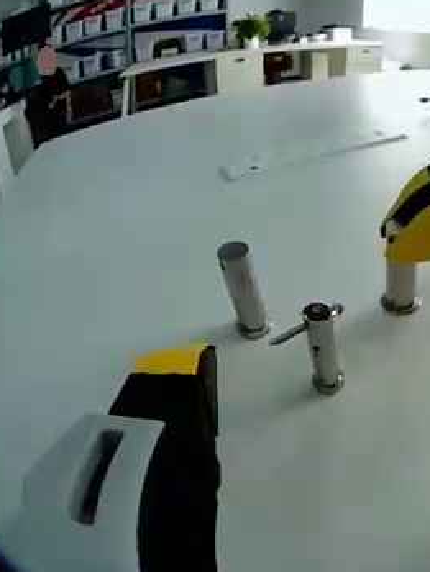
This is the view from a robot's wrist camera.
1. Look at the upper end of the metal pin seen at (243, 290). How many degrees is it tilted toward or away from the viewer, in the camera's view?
Toward by 41 degrees
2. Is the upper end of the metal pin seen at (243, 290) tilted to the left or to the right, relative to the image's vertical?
Left
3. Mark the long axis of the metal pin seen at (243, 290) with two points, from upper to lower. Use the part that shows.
(229, 242) and (259, 337)
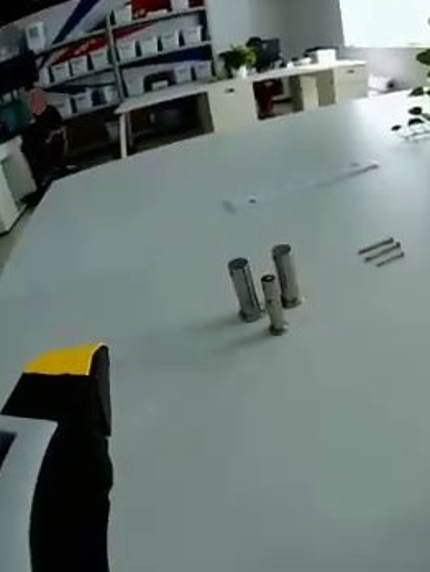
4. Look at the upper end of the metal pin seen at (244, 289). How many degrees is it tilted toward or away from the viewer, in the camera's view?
Toward by 38 degrees
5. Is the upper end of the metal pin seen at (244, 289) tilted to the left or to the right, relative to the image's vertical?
Left
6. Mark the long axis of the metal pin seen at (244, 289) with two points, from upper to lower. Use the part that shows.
(236, 258) and (254, 320)
